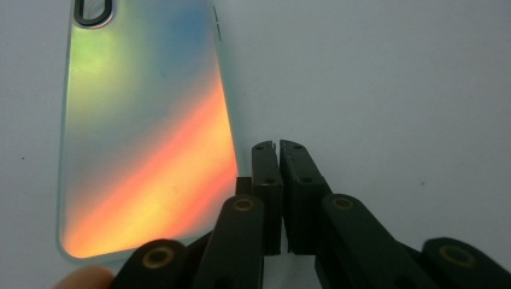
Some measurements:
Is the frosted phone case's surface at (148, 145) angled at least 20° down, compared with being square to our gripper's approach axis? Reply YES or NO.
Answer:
NO
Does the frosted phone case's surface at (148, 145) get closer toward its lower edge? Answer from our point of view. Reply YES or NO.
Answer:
YES
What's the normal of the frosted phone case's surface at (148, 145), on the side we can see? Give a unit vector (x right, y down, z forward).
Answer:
x=-0.03, y=-0.39, z=-0.92
